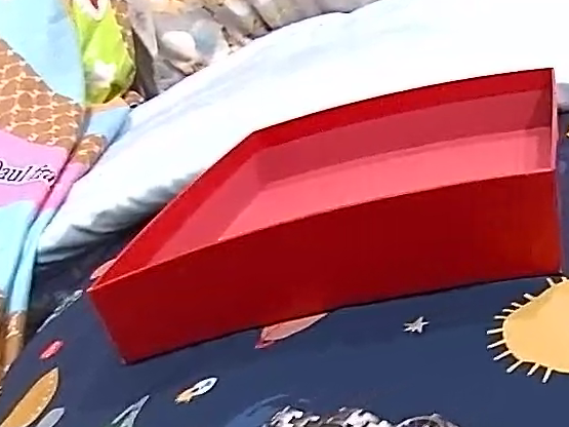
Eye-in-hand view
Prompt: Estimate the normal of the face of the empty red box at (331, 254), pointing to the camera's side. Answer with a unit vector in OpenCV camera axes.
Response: (-0.30, 0.44, -0.85)

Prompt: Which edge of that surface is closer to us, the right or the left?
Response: Right

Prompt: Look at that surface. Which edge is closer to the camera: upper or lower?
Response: Upper

